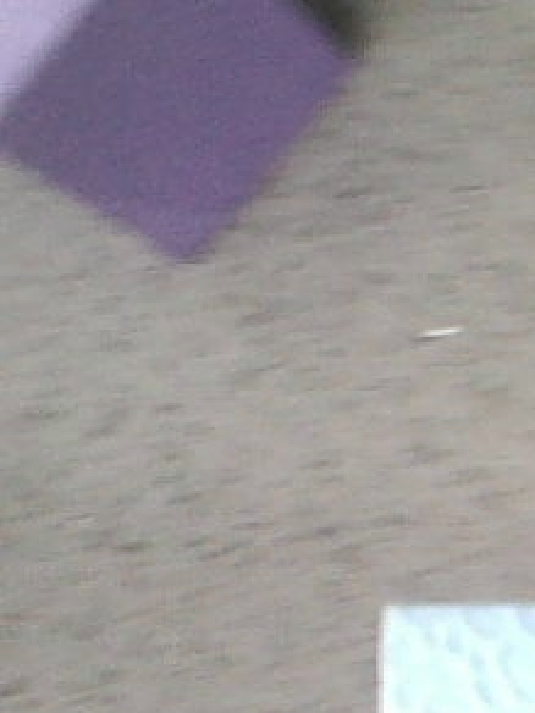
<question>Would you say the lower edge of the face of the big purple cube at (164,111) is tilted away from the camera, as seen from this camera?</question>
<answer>yes</answer>
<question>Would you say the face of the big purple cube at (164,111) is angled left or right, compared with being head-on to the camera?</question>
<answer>right</answer>
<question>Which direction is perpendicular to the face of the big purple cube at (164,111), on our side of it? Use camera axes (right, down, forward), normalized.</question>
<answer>x=0.60, y=0.56, z=-0.58</answer>
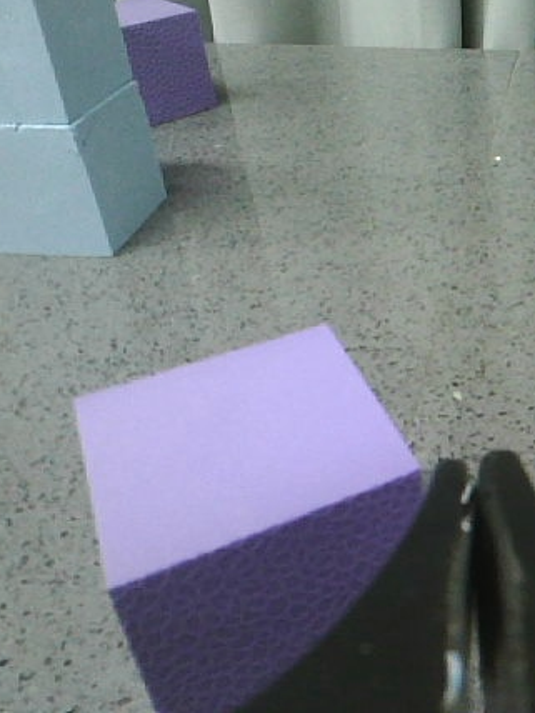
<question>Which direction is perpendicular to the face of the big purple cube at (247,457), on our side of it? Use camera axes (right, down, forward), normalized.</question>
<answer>x=-0.16, y=-0.80, z=-0.59</answer>
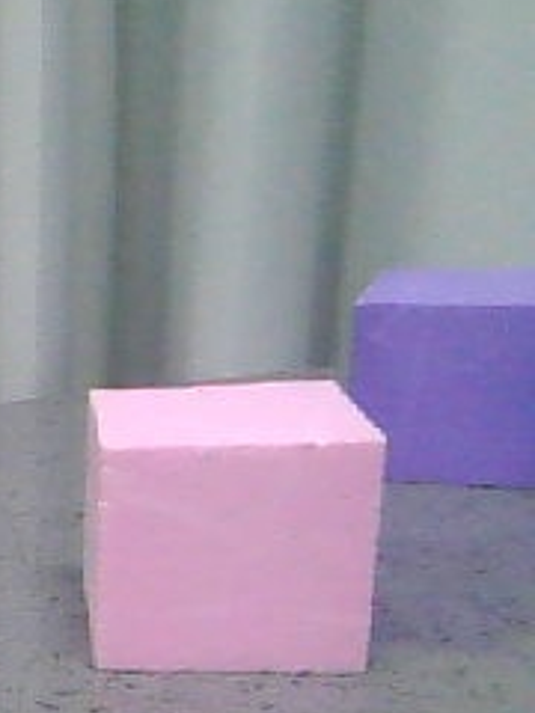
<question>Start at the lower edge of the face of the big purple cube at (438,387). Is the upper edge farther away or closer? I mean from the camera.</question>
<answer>closer</answer>
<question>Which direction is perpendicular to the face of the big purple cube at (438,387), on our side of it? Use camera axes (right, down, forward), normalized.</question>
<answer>x=-0.20, y=0.21, z=-0.96</answer>
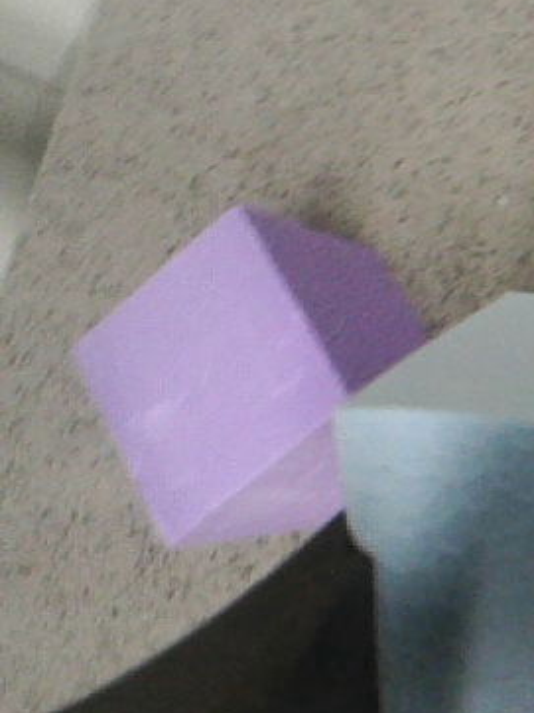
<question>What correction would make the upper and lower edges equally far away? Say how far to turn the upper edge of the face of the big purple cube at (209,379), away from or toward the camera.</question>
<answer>turn it 6° toward the camera</answer>
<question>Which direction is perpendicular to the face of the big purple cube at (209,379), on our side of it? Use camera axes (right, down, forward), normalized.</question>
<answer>x=-0.61, y=-0.10, z=-0.79</answer>
